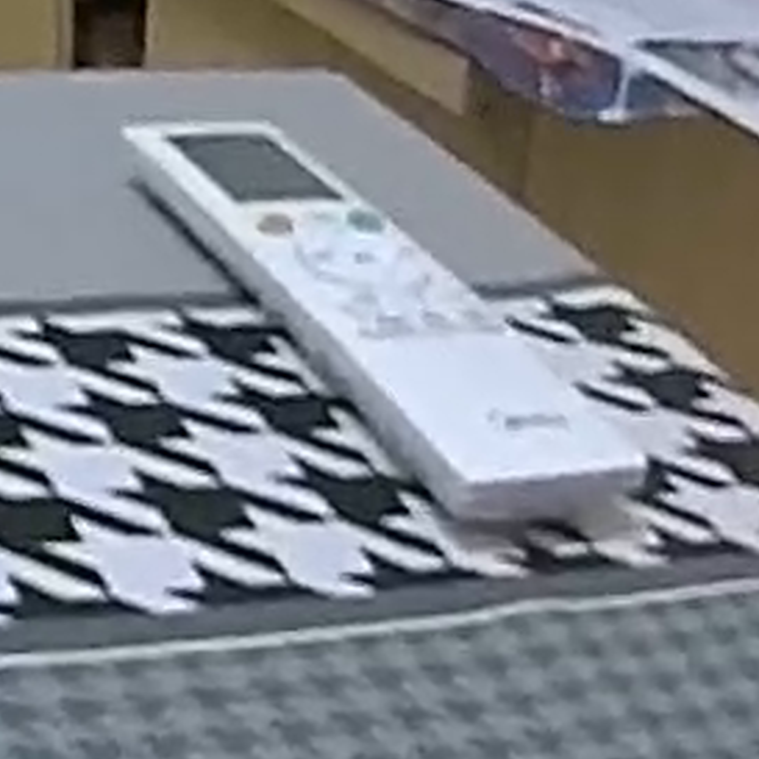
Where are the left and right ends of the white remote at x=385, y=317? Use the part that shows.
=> x=138, y=104 and x=618, y=543
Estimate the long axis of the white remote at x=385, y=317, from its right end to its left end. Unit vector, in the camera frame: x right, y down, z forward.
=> [-0.51, -0.47, 0.72]
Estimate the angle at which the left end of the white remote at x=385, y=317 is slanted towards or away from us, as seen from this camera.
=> Away from us by 49 degrees.
